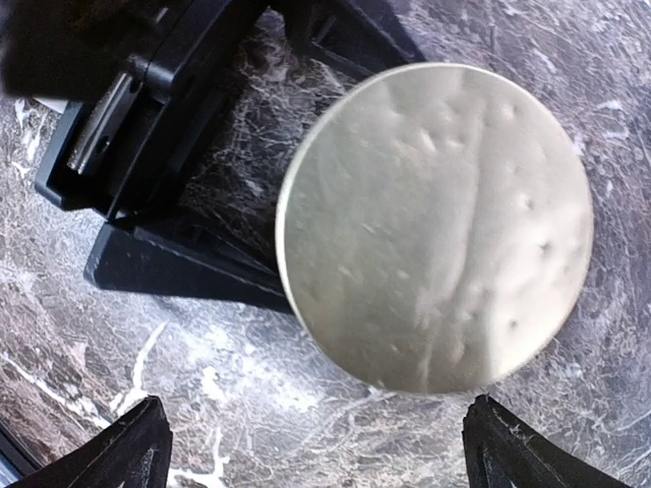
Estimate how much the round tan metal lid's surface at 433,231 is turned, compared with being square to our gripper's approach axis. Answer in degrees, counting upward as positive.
18
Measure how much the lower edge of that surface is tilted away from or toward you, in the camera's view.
away by 6 deg
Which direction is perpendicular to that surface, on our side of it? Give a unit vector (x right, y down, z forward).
(0.01, 0.14, -0.99)
